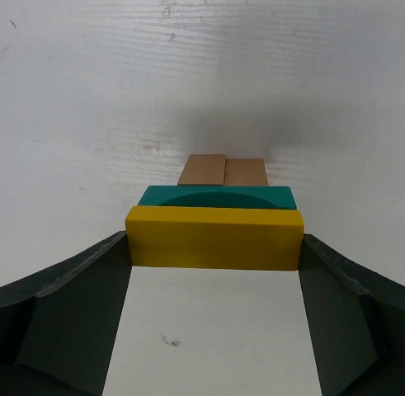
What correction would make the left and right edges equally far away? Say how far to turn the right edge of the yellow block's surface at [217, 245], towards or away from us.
Turn it away from us by 4°.
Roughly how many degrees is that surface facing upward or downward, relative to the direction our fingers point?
Upward by 25°.
